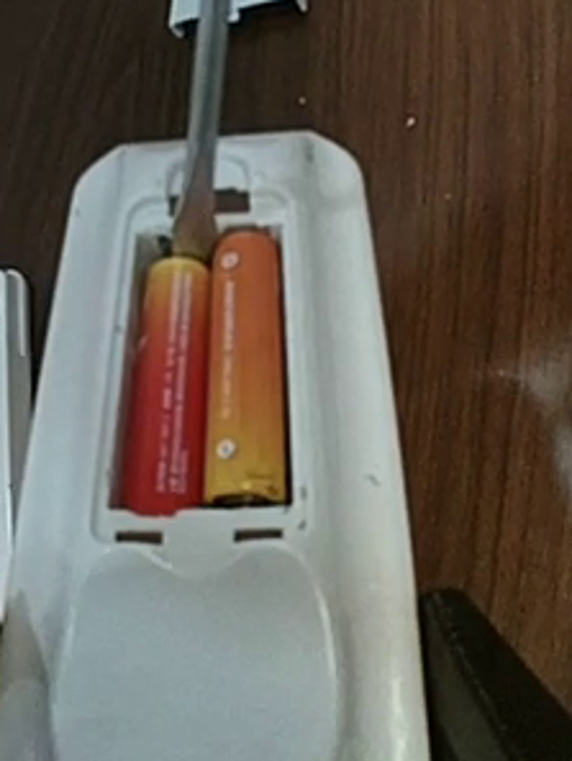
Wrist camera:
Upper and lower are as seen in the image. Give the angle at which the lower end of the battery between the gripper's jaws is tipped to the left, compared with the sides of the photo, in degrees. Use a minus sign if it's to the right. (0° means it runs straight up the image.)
-1

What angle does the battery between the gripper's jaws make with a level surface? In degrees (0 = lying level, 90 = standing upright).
15°

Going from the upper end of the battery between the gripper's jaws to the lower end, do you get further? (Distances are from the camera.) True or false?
False

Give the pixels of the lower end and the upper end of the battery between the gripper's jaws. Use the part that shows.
(248, 505) and (243, 231)

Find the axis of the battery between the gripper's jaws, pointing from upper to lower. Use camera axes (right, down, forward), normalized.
(0.05, 0.86, -0.51)

